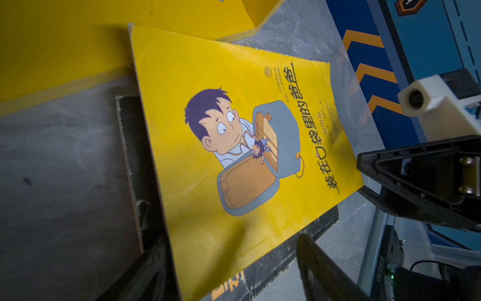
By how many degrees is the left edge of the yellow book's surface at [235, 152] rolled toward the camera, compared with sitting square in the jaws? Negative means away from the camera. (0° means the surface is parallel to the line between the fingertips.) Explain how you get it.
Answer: Normal (right, down, forward): (0.56, -0.19, -0.81)
Line between the fingertips: (1.00, 0.00, 0.05)
Result: 31
